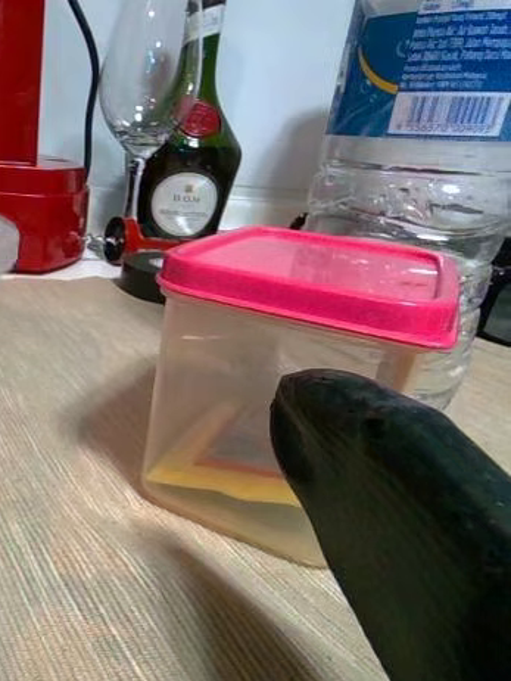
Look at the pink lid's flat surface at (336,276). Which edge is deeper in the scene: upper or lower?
upper
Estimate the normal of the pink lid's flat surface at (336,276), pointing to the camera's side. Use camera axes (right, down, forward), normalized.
x=0.18, y=-0.94, z=-0.29
